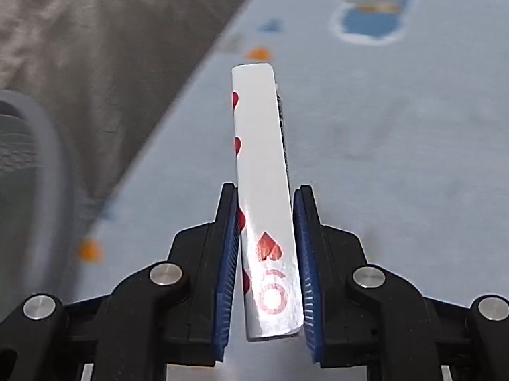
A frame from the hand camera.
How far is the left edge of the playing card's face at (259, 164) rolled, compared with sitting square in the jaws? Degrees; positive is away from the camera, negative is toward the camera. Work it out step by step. Normal (right, down, forward): x=-0.08, y=-0.42, z=-0.91
Line between the fingertips: x=1.00, y=0.01, z=-0.03
Result: 3
